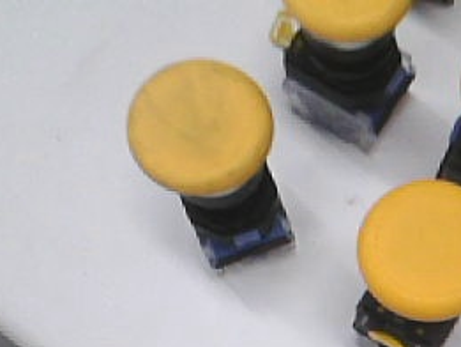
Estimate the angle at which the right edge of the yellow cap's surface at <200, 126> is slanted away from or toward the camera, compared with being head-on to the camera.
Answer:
10° toward
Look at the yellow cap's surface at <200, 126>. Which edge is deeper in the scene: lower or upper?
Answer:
upper
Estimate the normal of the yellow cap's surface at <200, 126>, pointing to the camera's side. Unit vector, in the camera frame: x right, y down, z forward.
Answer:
x=-0.13, y=-0.41, z=-0.90
